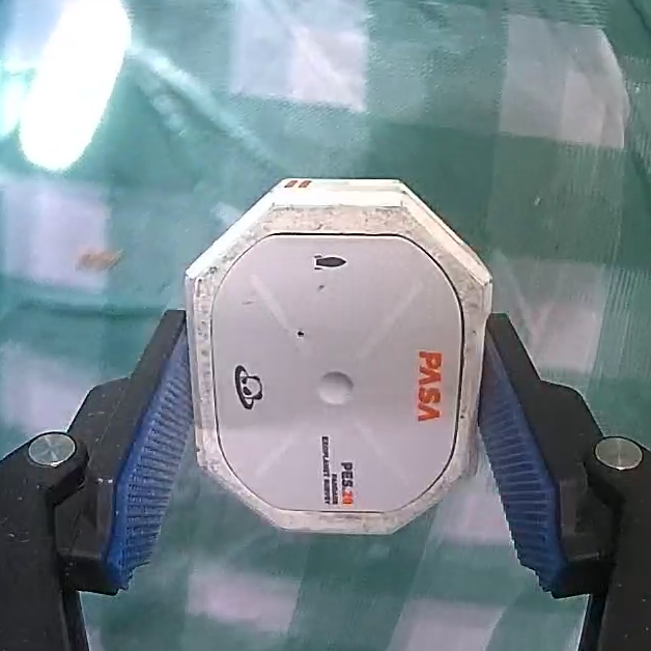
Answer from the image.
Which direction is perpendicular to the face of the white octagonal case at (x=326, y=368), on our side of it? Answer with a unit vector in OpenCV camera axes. x=-0.08, y=0.27, z=-0.96
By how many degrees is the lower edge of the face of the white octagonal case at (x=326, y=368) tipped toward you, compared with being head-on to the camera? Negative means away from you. -19
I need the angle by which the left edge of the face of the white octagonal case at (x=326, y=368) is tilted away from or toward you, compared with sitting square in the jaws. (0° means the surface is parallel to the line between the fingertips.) Away by 4°
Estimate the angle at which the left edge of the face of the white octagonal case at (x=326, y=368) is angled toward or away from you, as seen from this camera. Away by 5°
